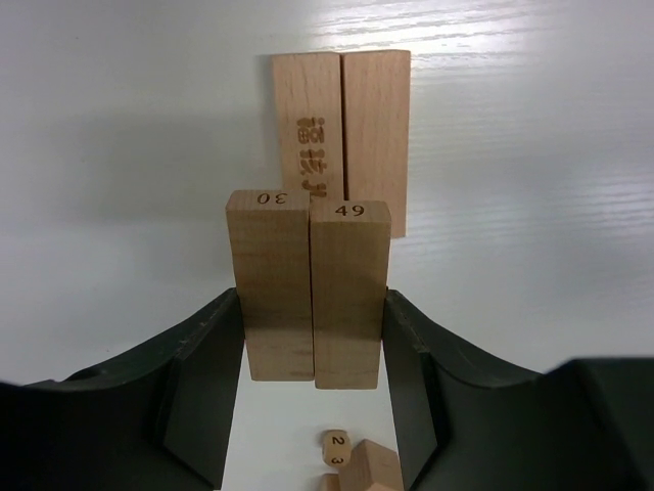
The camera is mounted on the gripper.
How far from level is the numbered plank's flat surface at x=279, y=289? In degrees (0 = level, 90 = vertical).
8 degrees.
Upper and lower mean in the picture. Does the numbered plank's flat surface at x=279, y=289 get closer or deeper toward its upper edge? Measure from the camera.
Closer.
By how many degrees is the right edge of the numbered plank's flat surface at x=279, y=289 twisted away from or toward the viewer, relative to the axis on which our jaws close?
1 degree toward the viewer.
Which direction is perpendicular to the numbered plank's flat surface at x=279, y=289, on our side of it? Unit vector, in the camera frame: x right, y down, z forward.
[-0.02, 0.51, -0.86]
